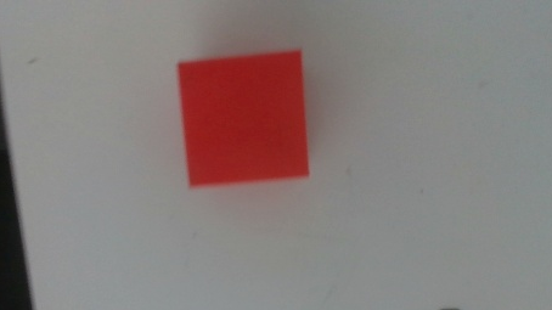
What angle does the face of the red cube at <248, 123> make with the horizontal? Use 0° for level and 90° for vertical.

2 degrees

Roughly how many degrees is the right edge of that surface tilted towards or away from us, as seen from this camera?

towards by 3 degrees

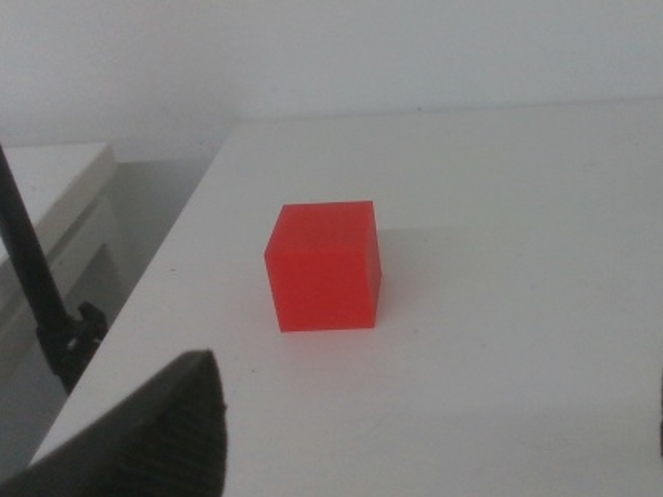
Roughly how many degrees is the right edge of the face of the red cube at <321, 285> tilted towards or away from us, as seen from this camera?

towards by 3 degrees

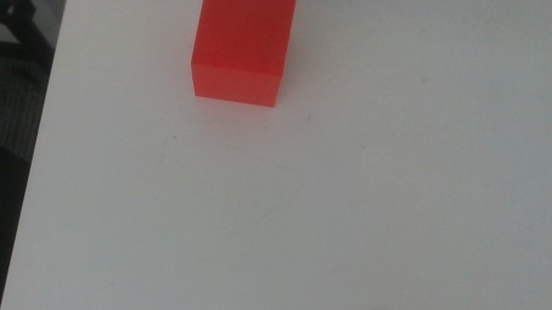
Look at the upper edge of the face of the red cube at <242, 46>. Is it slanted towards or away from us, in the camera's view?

away

